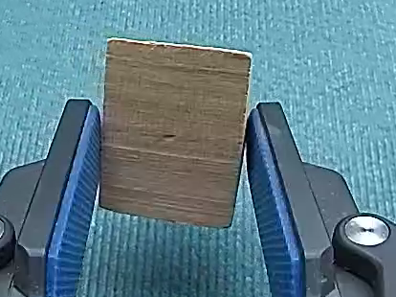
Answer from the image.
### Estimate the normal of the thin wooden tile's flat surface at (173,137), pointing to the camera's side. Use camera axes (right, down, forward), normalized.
(-0.17, 0.36, -0.92)

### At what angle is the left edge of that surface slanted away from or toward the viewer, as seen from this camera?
13 degrees away from the viewer

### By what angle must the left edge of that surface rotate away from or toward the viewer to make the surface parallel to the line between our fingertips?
turn it 13 degrees toward the viewer

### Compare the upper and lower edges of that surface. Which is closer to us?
the upper edge

